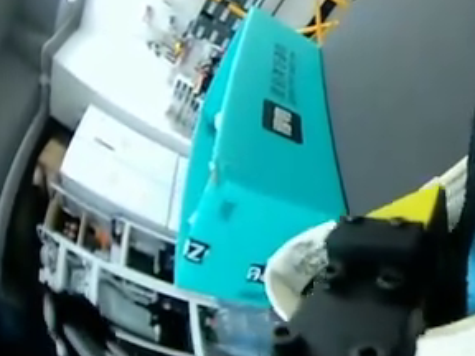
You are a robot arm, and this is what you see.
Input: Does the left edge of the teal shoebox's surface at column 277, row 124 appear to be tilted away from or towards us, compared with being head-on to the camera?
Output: towards
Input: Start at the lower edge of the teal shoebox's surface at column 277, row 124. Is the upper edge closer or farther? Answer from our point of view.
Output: farther
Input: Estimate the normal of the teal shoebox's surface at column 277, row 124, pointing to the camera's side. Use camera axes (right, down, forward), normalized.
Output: [0.35, -0.59, -0.73]
